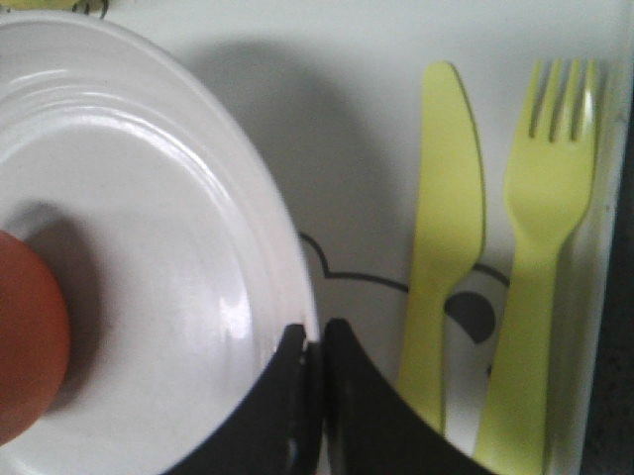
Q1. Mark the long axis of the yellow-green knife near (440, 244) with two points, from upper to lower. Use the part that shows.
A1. (466, 62) and (415, 427)

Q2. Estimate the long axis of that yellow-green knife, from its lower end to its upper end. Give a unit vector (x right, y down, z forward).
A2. x=0.16, y=-0.99, z=0.06

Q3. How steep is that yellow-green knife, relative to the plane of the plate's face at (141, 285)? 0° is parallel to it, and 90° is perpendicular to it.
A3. 10°

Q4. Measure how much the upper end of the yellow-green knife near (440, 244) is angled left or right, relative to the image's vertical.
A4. 8° right

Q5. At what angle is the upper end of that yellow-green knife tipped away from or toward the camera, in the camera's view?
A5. 5° away

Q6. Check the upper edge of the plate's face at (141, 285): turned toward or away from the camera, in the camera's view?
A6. Toward

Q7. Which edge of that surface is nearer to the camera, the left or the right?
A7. Right

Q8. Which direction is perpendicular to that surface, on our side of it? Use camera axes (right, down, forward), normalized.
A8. x=-0.25, y=0.08, z=-0.97

